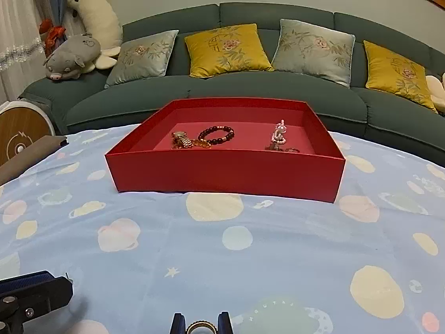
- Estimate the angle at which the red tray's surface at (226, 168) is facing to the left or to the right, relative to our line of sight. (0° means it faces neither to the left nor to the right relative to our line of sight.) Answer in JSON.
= {"direction": "left", "degrees": 9}
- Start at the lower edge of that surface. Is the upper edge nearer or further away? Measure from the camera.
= Nearer
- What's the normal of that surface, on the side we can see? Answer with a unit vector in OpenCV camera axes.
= x=-0.14, y=0.49, z=-0.86
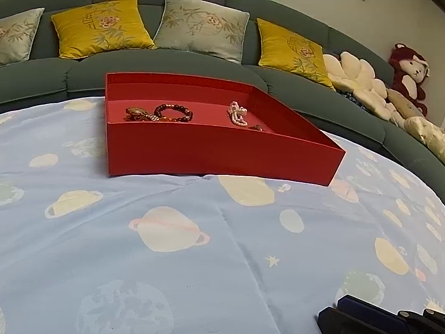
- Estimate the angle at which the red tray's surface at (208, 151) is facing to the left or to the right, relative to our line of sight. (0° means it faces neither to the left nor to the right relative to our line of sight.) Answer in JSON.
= {"direction": "right", "degrees": 20}
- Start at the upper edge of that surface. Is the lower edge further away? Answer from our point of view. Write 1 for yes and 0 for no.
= 1
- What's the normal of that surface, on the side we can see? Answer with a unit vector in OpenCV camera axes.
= x=0.32, y=0.53, z=-0.78
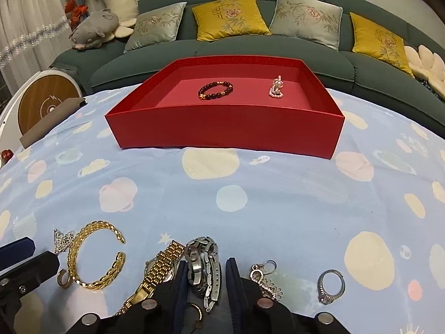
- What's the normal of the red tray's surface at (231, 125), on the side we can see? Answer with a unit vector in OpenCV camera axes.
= x=-0.17, y=0.69, z=-0.70
